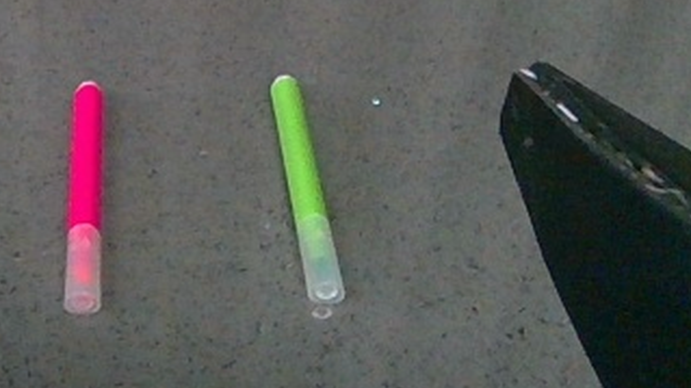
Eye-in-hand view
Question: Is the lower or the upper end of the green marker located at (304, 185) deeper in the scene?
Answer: Upper.

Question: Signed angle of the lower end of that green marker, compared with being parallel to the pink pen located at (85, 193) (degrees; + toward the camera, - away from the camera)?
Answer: 0

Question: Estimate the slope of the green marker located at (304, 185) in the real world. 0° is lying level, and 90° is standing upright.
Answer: 2 degrees.

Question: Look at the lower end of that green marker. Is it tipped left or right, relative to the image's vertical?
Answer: Right.

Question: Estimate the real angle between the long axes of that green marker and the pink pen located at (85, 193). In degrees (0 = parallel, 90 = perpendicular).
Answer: 1 degree.

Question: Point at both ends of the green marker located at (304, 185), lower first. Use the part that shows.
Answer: (327, 303) and (282, 76)

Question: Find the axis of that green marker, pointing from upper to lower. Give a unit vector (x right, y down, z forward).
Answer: [0.16, 0.76, -0.63]

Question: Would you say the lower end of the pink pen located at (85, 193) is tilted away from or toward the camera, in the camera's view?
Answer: Toward.

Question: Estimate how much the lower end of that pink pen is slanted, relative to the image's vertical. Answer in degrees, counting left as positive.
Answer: 2

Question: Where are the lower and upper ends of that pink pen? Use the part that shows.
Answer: (80, 313) and (90, 81)

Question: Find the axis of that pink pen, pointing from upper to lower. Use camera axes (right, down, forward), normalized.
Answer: [0.18, 0.76, -0.63]

